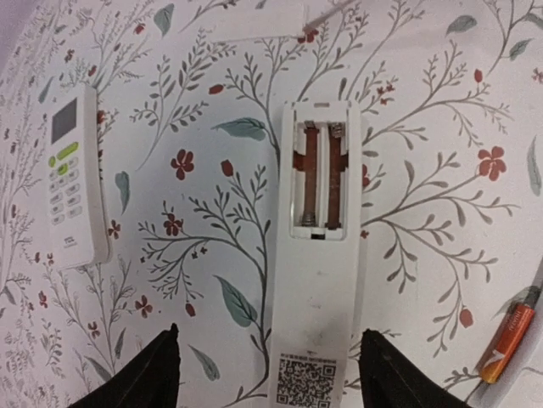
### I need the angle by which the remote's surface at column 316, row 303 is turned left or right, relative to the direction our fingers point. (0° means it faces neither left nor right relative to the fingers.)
Left by 18 deg

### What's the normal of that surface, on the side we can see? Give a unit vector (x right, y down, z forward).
(-0.27, -0.07, -0.96)

